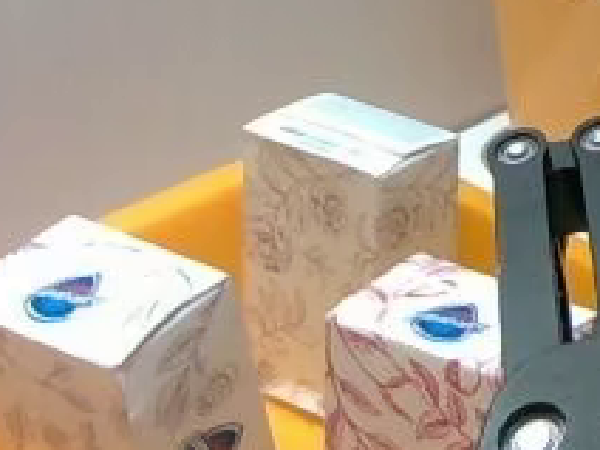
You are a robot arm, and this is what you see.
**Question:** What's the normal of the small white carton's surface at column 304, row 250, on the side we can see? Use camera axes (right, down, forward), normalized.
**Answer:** x=-0.72, y=0.40, z=-0.57

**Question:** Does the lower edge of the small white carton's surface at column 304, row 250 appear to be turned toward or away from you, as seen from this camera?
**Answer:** away

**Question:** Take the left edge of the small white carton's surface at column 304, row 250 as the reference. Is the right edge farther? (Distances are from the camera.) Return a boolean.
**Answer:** false

